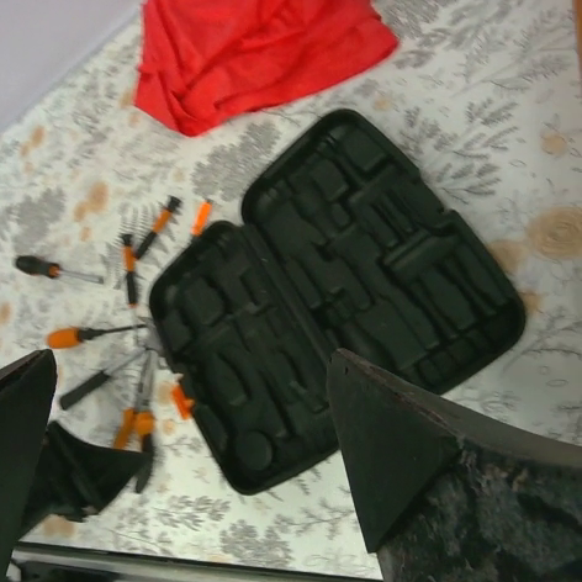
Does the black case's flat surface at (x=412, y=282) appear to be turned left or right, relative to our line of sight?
left
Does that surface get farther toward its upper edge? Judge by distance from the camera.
yes
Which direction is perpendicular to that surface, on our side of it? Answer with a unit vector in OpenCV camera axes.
[-0.52, -0.14, -0.85]
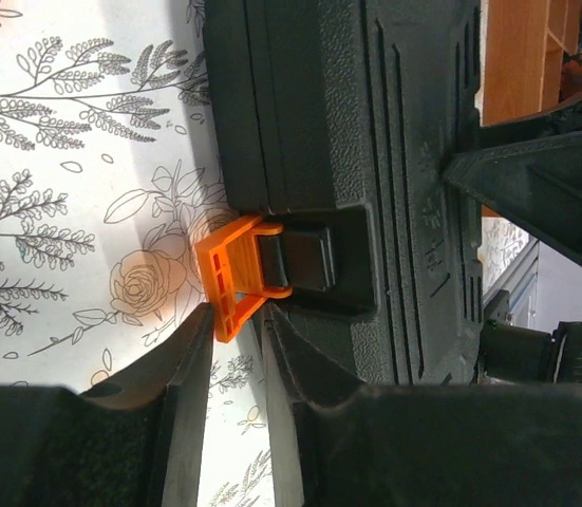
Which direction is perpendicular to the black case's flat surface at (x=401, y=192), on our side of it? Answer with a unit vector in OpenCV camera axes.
[0.76, 0.09, -0.64]
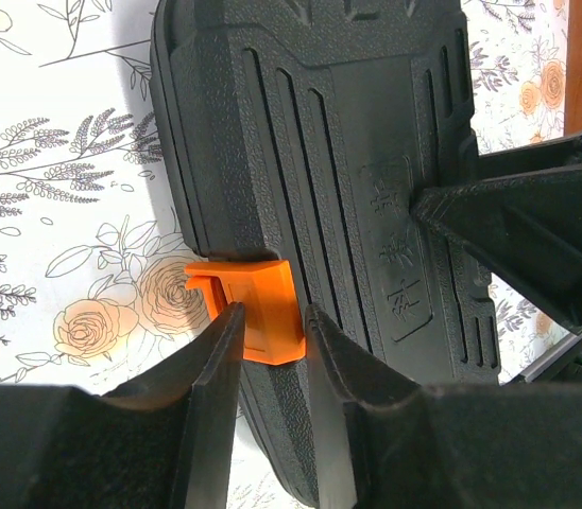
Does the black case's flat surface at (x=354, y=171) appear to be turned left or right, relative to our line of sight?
right
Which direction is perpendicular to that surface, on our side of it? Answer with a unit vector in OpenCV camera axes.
[0.53, 0.11, -0.84]
